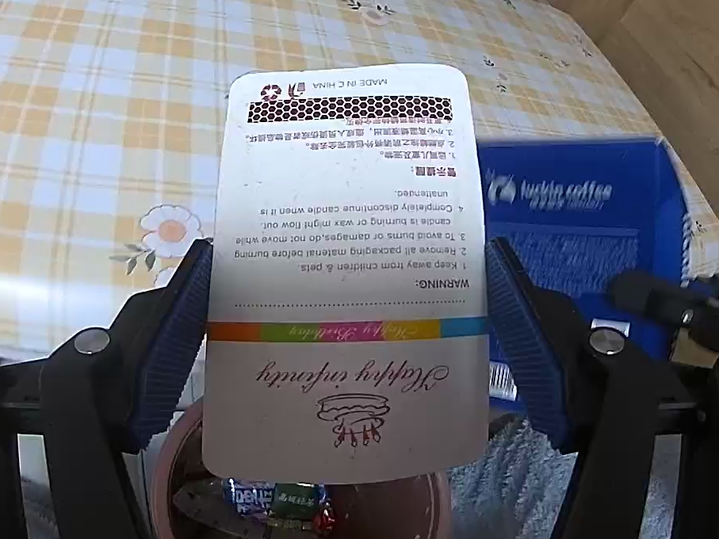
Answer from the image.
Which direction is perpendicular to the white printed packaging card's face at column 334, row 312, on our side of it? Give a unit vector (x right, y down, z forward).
x=-0.01, y=-0.18, z=-0.98
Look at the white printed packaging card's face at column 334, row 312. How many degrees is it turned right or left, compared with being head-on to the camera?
3° left.
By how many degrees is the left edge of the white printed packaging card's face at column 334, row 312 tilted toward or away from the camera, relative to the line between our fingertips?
3° away from the camera.
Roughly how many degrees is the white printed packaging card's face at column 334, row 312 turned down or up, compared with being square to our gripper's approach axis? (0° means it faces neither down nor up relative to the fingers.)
43° up.
